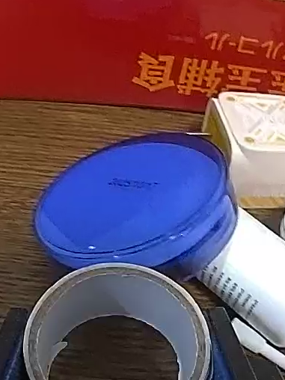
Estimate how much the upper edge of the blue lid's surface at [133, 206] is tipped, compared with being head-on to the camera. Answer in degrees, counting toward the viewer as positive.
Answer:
-49
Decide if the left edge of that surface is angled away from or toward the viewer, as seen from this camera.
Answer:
Away.
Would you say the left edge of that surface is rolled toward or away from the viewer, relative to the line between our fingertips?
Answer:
Away.
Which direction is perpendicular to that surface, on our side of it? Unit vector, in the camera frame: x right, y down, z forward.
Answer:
[-0.22, -0.76, -0.62]
